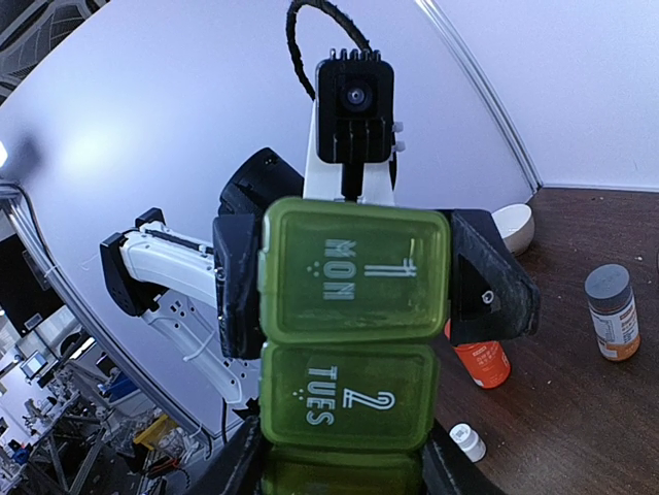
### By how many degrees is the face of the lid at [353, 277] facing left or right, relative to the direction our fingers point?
0°.

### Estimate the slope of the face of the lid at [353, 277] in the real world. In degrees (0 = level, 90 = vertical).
72°.

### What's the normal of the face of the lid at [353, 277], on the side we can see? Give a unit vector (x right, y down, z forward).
(-0.04, -0.03, -1.00)

